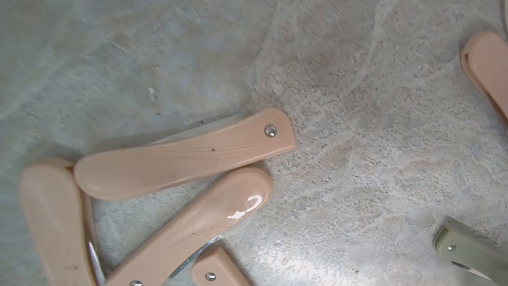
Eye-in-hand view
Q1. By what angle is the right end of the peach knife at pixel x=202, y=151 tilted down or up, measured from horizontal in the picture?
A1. Up by 18°.

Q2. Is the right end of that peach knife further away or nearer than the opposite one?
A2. Nearer.

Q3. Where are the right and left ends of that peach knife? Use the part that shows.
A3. x=290, y=123 and x=82, y=192

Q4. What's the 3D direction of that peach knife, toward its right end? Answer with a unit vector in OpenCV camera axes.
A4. [0.94, -0.33, -0.12]

